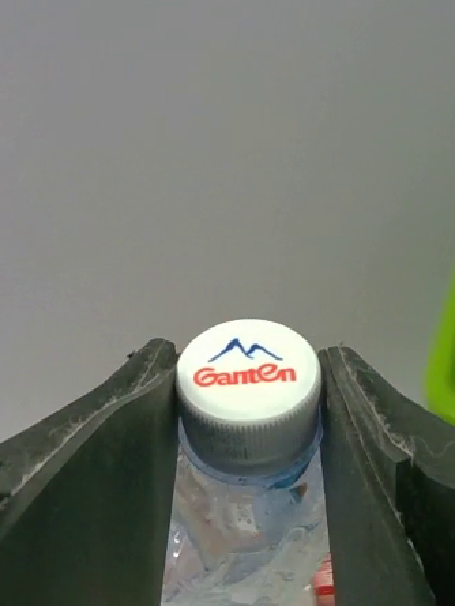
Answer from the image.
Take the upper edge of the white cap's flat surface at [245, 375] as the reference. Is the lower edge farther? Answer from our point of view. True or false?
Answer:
False
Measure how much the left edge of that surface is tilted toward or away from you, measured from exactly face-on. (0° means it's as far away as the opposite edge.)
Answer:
Away from me by 8 degrees
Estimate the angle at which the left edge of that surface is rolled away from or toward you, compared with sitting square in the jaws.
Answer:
Away from me by 5 degrees
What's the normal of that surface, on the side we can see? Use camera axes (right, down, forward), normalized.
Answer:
[-0.13, -0.68, -0.73]
